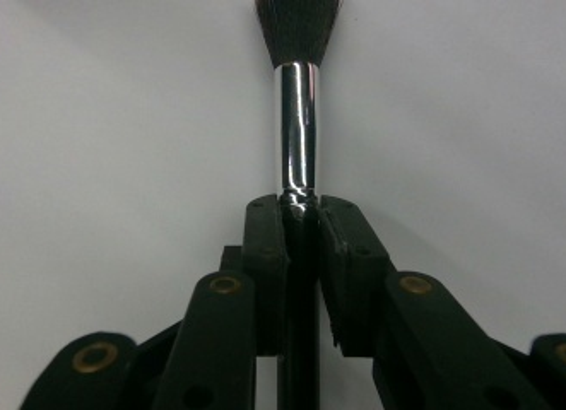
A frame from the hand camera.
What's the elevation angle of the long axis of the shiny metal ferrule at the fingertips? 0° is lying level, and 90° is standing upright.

5 degrees

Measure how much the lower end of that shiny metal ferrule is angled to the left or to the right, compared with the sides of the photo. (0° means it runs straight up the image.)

1 degree to the right

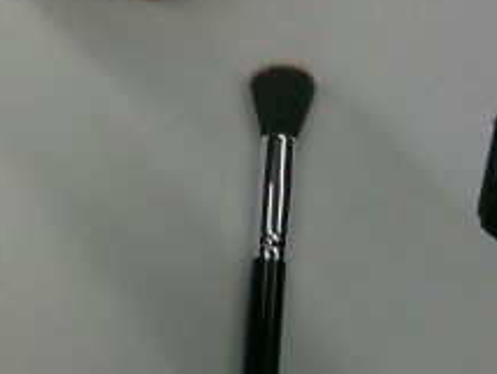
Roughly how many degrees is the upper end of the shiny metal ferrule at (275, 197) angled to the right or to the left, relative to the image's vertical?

3 degrees to the right

